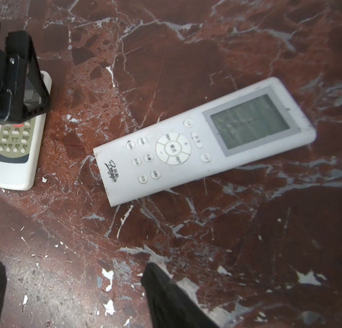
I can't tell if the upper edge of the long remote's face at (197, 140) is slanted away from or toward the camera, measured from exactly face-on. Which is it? Away from the camera
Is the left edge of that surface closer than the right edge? Yep
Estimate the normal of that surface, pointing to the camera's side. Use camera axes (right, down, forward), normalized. [0.18, -0.22, -0.96]
